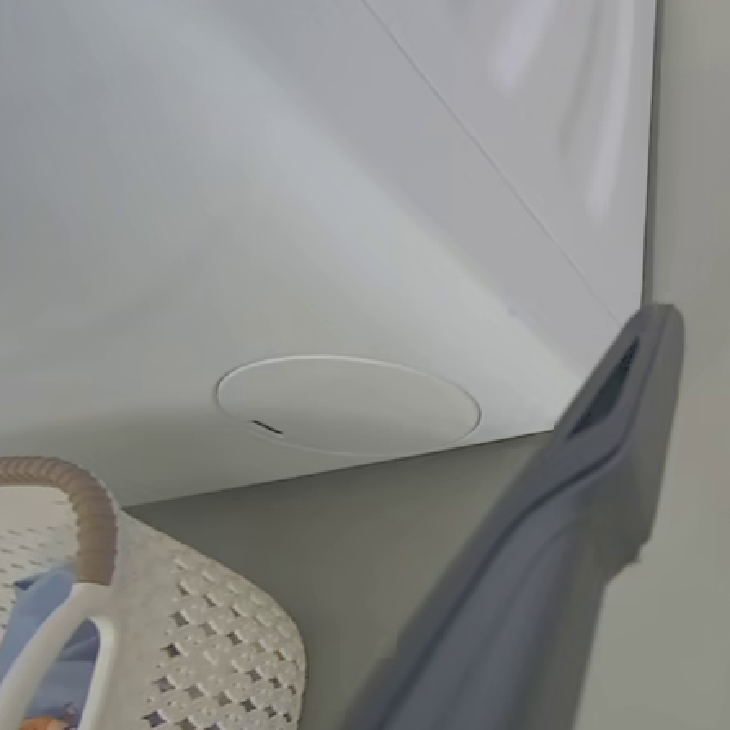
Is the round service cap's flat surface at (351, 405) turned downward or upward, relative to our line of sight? Down
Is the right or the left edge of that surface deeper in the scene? Left
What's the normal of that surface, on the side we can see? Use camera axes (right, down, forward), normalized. (-0.18, 0.89, -0.43)
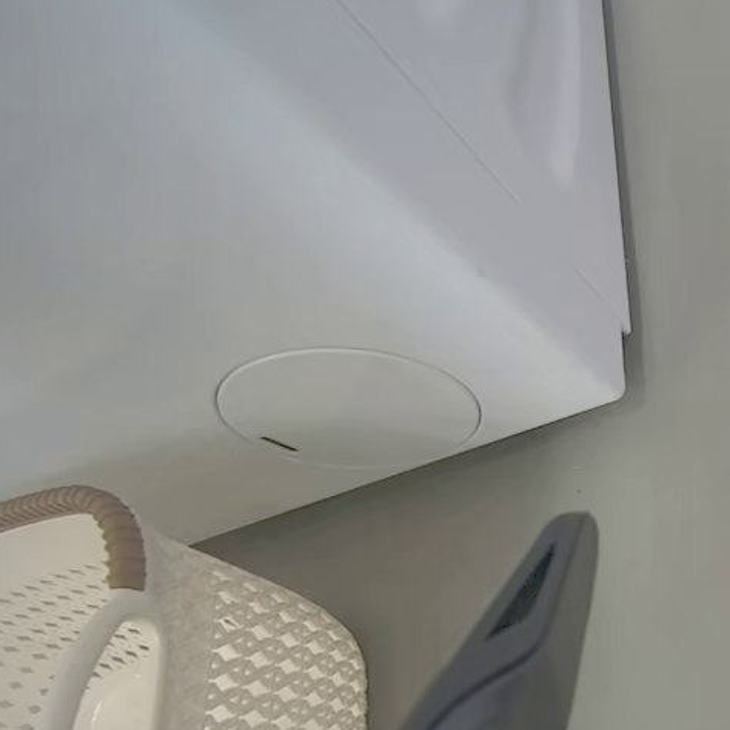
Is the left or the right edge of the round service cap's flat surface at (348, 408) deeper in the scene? Left
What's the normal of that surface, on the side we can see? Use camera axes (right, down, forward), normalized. (-0.08, 0.85, -0.52)
